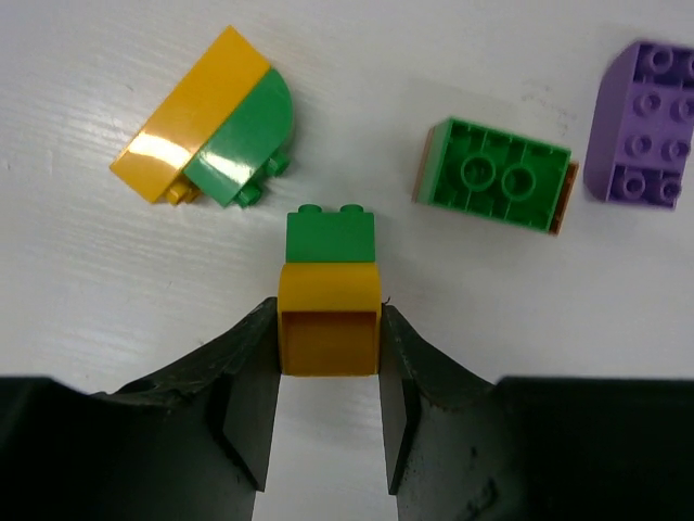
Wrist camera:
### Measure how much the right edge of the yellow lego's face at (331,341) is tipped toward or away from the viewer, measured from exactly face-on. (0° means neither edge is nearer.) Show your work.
Normal (right, down, forward): x=0.03, y=-0.01, z=-1.00
Result: 0 degrees

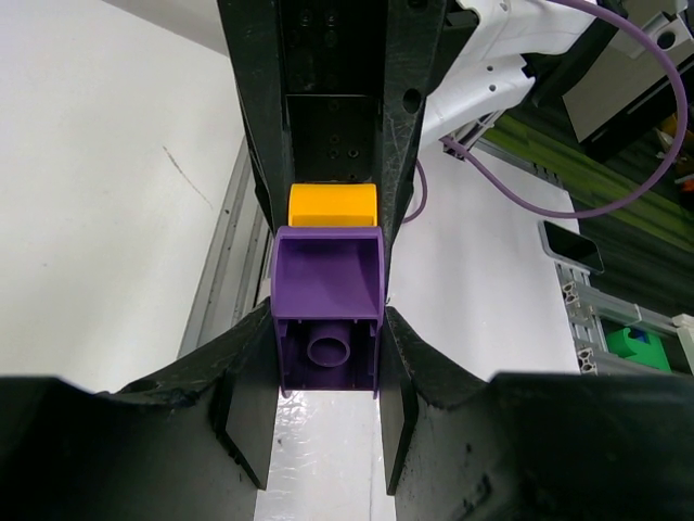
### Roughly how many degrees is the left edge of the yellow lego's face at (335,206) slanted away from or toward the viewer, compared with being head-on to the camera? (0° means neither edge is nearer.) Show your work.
Normal (right, down, forward): x=0.01, y=-0.39, z=-0.92
Result: Away from the viewer by 1 degree

